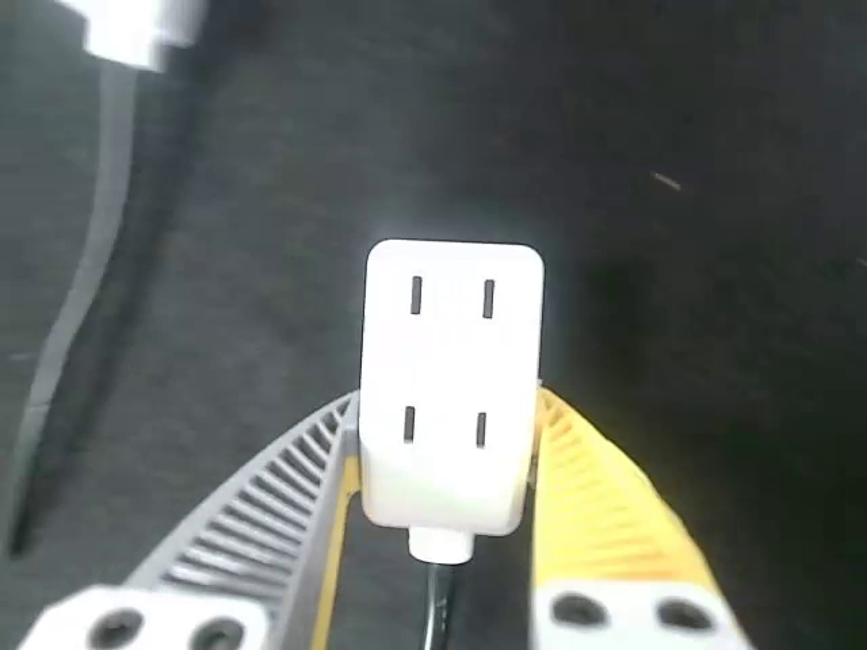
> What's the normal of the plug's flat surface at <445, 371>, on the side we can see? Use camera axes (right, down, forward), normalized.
(-0.12, -0.02, -0.99)
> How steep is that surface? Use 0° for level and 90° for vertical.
5 deg
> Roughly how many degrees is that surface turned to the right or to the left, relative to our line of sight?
left by 6 deg
